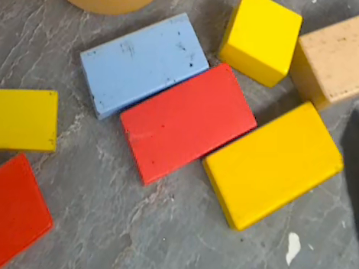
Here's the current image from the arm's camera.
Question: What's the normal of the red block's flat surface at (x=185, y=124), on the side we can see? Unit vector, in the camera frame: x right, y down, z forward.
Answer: [0.14, -0.12, -0.98]

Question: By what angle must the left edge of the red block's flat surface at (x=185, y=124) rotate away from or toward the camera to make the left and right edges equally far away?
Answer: turn it away from the camera by 9°

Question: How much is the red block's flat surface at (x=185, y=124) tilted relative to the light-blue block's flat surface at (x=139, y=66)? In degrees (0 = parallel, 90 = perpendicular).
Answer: 1°

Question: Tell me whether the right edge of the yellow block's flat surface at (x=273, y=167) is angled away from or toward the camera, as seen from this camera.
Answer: away

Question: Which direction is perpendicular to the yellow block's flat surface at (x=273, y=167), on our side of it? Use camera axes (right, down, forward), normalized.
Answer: [0.14, -0.13, -0.98]

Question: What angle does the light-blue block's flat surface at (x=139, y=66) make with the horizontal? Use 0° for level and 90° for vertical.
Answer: 2°

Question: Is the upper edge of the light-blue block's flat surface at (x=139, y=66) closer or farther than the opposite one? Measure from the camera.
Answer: farther

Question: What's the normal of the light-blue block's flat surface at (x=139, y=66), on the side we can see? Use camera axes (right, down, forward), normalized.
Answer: [0.16, -0.11, -0.98]

